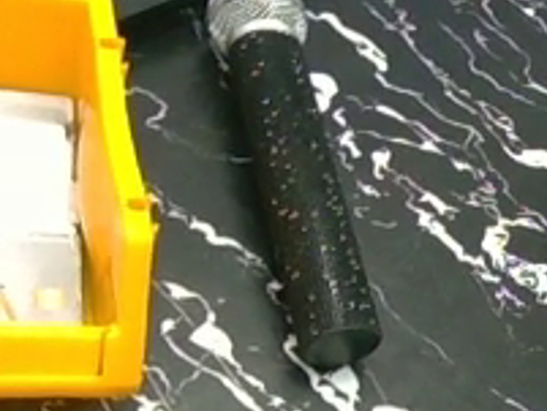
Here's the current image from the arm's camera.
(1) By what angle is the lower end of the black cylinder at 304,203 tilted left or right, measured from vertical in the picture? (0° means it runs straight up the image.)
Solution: 15 degrees right
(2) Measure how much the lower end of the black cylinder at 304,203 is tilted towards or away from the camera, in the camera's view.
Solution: 35 degrees towards
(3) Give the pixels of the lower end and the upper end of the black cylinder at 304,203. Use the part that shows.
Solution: 347,365 and 258,31
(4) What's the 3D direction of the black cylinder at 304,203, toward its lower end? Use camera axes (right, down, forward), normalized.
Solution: x=0.18, y=0.81, z=-0.57
